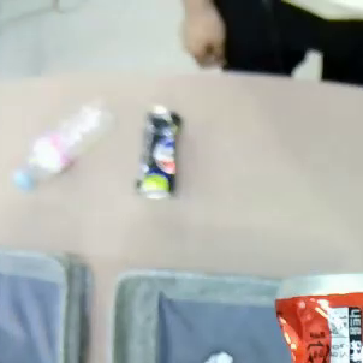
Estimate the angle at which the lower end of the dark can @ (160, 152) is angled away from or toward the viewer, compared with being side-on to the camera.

Toward by 17 degrees.

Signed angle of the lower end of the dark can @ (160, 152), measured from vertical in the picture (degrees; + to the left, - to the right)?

7

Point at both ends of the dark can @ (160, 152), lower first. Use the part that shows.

(155, 198) and (166, 106)

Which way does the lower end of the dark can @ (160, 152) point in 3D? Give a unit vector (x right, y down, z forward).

[-0.07, 0.97, -0.23]

